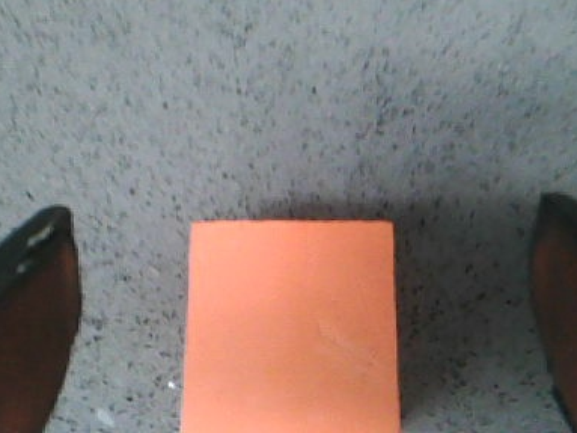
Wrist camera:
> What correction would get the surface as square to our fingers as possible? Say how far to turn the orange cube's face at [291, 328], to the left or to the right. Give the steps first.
Normal (right, down, forward): [0.00, -0.22, -0.98]
Fingers: [0.02, -0.54, 0.84]
Result: Turn it 3 degrees left.
